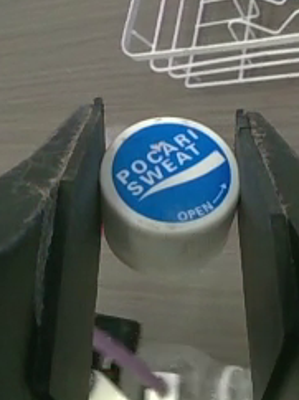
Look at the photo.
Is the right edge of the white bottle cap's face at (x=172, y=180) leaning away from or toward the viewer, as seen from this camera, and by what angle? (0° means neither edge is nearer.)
7 degrees away from the viewer
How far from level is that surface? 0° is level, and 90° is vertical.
37 degrees
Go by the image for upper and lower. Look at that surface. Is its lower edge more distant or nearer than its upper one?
nearer
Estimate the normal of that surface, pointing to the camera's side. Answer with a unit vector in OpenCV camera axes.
[0.07, -0.54, -0.84]
